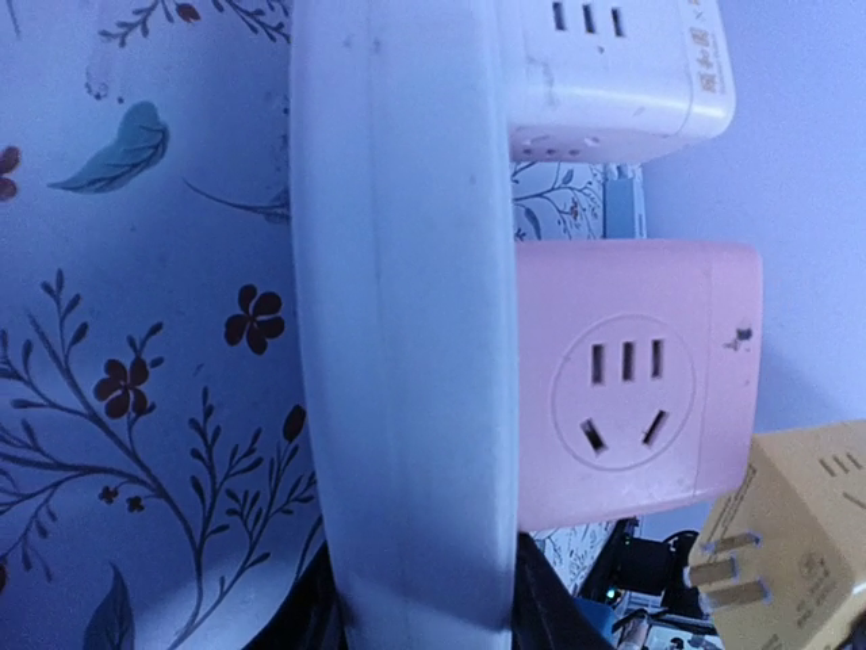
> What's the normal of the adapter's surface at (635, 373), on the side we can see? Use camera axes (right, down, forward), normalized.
x=0.07, y=0.13, z=-0.99
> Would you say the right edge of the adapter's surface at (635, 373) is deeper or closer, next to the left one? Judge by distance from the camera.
Deeper
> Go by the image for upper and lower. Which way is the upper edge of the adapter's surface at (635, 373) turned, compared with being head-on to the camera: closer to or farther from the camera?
Closer
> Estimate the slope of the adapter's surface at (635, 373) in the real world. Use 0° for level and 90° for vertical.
50 degrees
